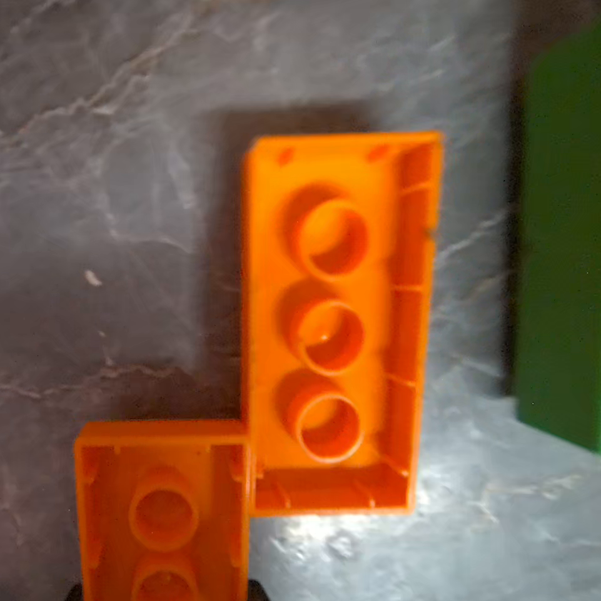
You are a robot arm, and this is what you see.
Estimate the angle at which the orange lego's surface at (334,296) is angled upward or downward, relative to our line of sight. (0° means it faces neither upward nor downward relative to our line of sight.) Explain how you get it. Normal (right, down, forward): (0.30, 0.04, -0.95)
Result: 2° downward
